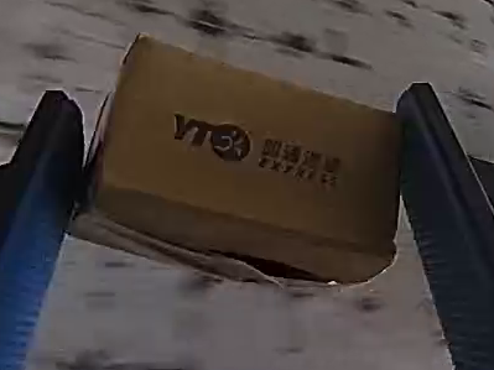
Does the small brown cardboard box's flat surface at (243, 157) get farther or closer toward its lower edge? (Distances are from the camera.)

Closer.

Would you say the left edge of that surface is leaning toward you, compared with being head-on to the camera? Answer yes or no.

Yes.

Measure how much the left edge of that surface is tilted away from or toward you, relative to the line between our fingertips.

Toward by 16 degrees.

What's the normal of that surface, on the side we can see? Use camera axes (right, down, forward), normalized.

[0.30, -0.28, -0.91]

